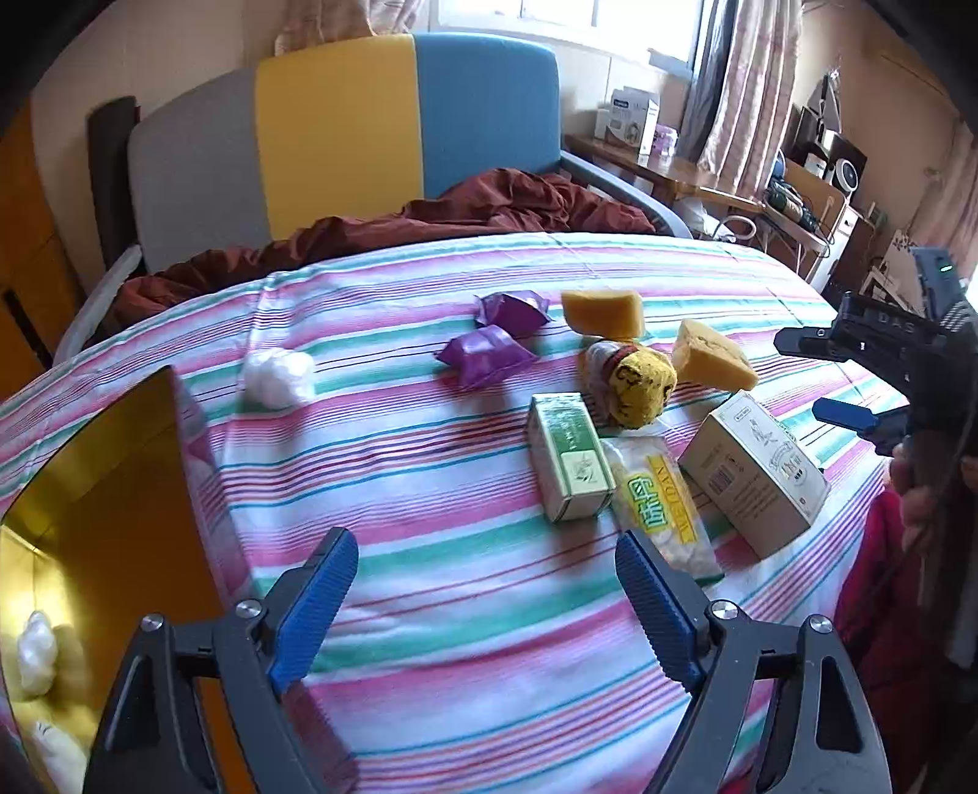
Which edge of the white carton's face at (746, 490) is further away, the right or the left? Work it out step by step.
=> Normal (right, down, forward): (-0.85, 0.31, -0.44)
Result: the left edge
